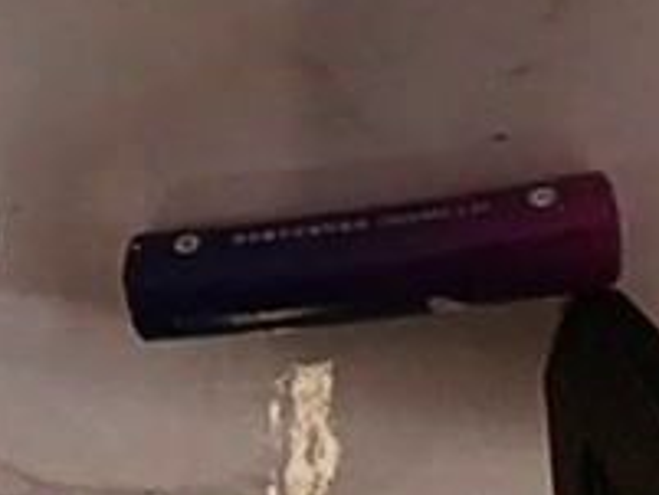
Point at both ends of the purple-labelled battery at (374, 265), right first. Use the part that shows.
(620, 223) and (126, 291)

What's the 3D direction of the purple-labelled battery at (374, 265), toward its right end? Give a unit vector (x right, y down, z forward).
(0.98, -0.12, -0.14)

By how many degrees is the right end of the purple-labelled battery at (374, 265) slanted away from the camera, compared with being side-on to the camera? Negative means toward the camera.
-6

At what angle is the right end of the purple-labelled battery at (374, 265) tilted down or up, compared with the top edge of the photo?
8 deg up

